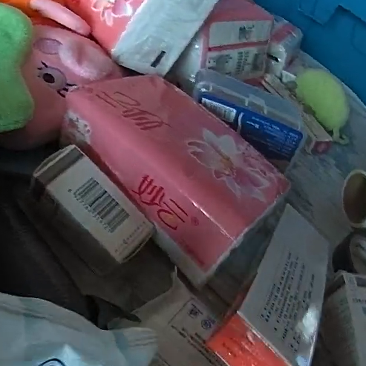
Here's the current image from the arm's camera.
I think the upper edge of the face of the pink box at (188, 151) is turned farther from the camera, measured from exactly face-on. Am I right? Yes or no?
Yes.

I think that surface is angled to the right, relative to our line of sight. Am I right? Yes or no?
Yes.

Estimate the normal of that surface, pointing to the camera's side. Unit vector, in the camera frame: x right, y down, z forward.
(0.41, -0.70, -0.59)

